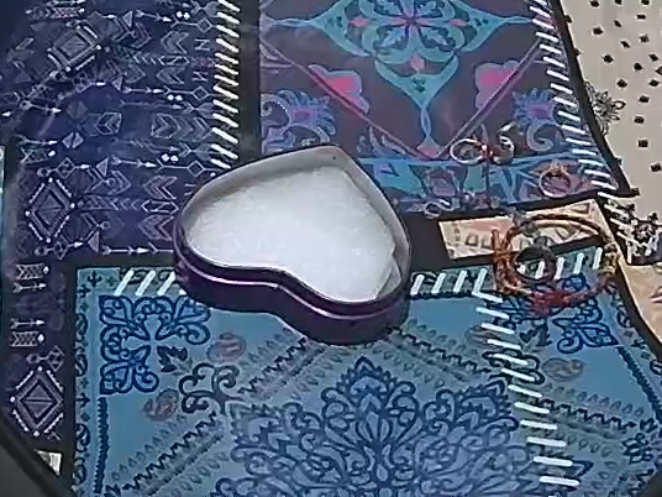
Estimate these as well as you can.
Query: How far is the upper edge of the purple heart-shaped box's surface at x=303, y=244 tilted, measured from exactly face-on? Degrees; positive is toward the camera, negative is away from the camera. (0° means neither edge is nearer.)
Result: -42
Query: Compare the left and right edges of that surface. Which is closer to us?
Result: Left
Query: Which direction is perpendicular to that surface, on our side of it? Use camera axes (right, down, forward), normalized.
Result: (0.16, -0.67, -0.73)
